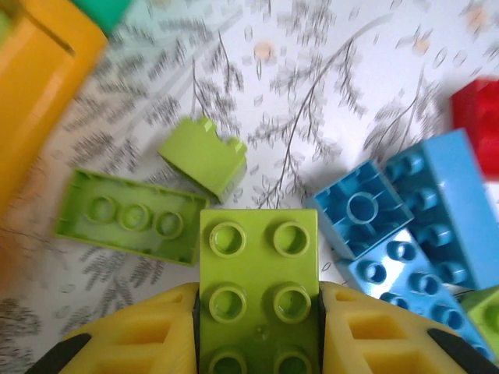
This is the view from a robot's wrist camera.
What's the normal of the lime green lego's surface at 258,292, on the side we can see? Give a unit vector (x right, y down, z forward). [0.02, -0.11, -0.99]
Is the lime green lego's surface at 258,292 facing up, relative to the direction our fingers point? Yes.
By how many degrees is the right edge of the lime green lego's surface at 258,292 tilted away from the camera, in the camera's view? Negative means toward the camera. 3
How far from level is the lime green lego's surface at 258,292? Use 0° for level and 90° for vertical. 4 deg.
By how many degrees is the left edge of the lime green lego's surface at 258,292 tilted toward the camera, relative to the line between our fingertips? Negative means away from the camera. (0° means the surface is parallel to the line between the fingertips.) 3
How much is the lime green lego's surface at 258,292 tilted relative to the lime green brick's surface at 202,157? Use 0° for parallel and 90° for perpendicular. 4 deg.
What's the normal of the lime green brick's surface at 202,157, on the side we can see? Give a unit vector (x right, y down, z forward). [0.04, -0.18, -0.98]
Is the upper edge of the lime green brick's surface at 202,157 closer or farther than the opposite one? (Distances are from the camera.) Farther.
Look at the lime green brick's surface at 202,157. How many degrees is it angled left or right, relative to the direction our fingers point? 5 deg right.
